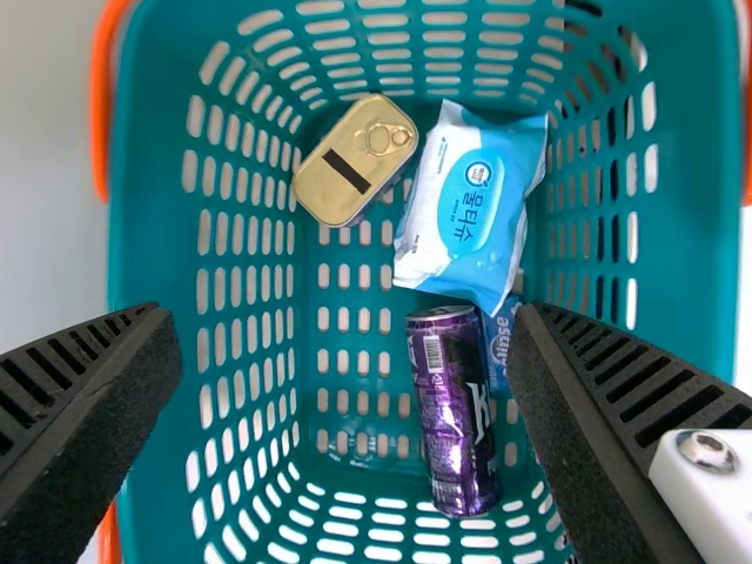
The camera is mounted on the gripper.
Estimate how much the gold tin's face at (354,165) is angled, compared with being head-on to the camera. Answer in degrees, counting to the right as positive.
-9

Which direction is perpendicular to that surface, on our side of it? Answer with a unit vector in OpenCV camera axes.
(-0.11, 0.04, -0.99)

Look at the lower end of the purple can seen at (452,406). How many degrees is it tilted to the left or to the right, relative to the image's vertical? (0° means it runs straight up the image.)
7° right

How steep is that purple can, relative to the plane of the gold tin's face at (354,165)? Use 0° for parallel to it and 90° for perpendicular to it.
1°

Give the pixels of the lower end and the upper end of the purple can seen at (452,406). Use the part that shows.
(466,517) and (440,307)

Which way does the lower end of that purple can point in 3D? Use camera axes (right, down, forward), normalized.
(0.13, 0.99, 0.05)

